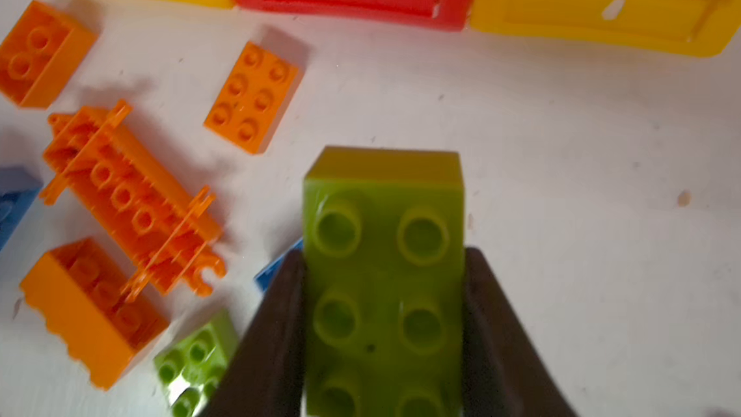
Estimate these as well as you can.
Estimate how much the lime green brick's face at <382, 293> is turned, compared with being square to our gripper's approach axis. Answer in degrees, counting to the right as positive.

-5

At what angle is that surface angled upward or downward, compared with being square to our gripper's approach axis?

28° up

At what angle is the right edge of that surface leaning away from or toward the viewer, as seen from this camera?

4° toward

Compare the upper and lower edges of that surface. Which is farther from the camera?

lower

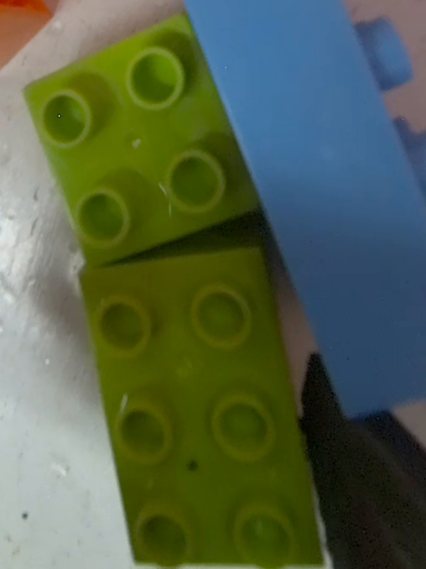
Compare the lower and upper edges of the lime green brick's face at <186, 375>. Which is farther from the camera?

lower

